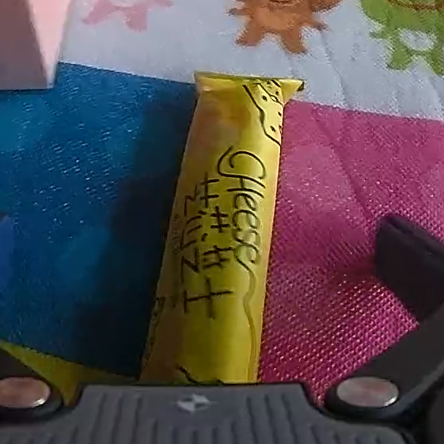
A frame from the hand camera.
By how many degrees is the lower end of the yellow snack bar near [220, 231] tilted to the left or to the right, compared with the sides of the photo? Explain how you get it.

Ends: lower [194, 389]; upper [243, 71]
Result: 9 deg left

